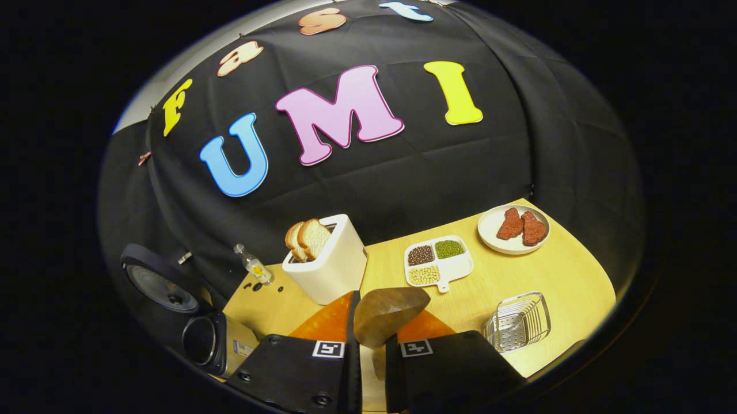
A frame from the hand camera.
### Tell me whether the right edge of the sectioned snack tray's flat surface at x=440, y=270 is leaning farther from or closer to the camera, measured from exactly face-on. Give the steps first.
Normal (right, down, forward): [-0.36, -0.85, -0.39]
Result: Closer to the camera

